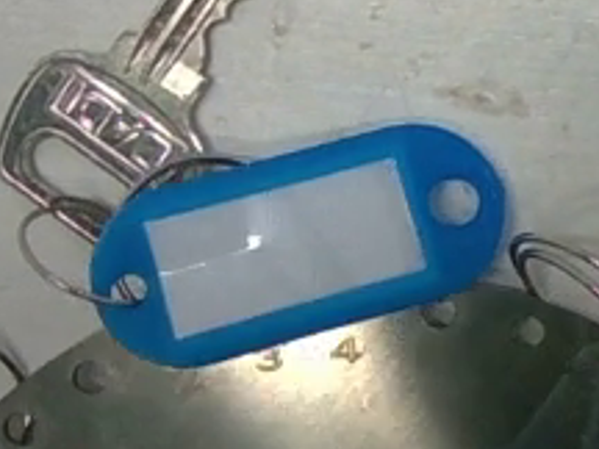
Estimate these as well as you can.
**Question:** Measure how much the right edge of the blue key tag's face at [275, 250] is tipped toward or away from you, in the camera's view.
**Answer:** 15 deg toward.

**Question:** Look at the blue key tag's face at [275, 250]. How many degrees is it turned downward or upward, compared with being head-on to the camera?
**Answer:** 4 deg down.

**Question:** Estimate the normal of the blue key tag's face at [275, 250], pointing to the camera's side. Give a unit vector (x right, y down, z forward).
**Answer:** (-0.24, 0.05, -0.97)

